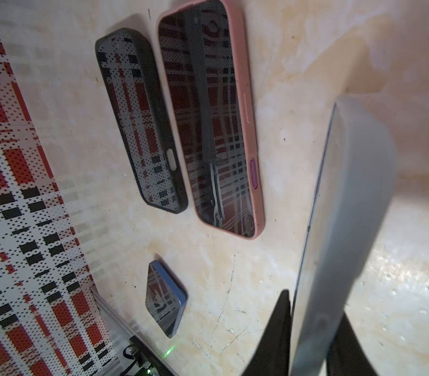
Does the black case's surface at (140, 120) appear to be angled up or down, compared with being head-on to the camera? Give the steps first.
Normal (right, down, forward): [-0.72, 0.36, -0.60]
Result: Down.
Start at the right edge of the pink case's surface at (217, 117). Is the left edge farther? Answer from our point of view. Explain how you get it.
Normal (right, down, forward): [-0.76, 0.33, -0.56]
Result: Yes.
